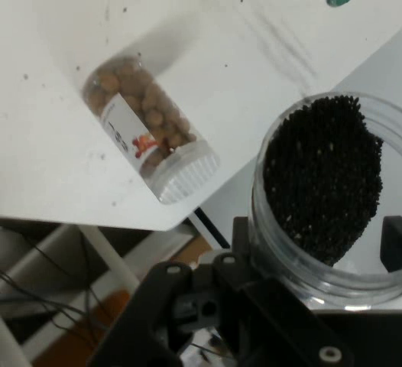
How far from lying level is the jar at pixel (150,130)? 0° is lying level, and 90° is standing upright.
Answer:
87°.
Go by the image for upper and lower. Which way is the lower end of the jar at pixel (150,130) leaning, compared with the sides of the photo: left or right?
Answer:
Right.
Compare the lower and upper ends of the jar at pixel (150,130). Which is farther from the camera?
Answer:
Upper.
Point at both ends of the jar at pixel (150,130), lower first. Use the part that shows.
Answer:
(195,191) and (102,65)
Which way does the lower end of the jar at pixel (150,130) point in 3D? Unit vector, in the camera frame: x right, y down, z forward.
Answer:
(0.57, 0.77, -0.29)
